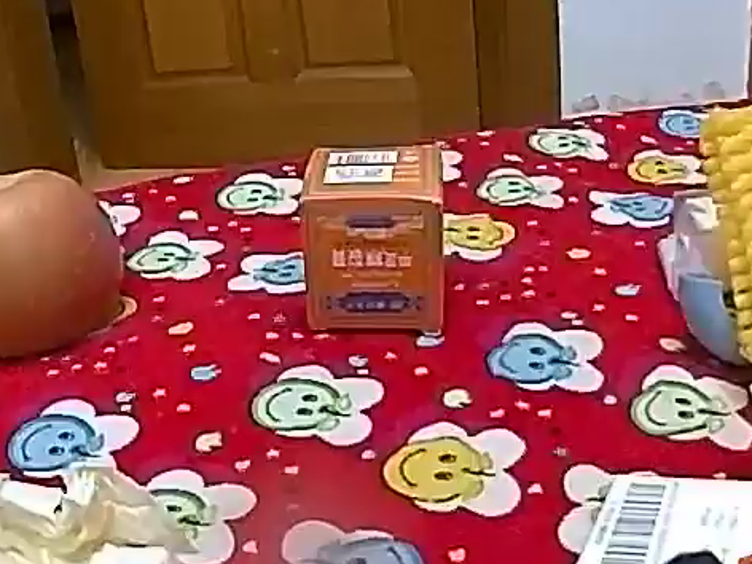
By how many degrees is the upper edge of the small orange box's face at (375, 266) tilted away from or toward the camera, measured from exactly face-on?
27 degrees toward
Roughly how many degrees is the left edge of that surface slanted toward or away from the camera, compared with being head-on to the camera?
4 degrees away
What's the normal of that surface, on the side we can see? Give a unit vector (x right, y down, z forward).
x=-0.06, y=0.46, z=-0.89
